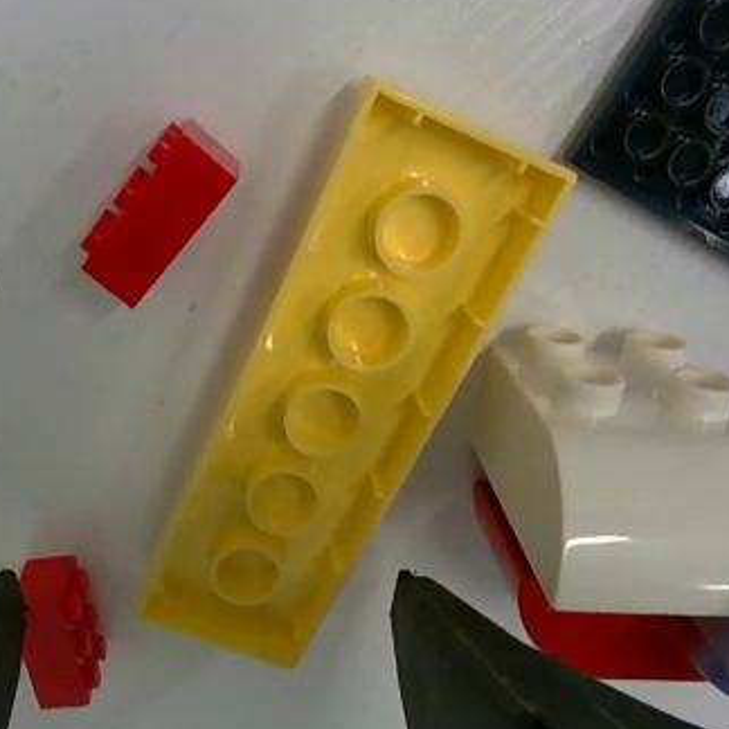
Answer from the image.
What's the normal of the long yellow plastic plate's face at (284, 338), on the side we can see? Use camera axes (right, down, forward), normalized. [0.10, 0.34, -0.93]
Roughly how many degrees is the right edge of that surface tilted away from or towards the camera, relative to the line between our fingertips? Towards by 2°
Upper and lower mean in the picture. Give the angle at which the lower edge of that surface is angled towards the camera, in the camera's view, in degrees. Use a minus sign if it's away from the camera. -18
